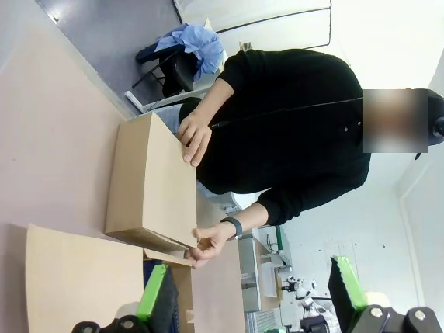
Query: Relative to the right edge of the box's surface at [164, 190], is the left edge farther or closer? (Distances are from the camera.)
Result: Closer
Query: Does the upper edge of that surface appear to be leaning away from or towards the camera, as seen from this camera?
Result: Away from the camera
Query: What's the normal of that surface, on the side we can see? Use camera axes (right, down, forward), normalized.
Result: [0.92, -0.19, -0.34]
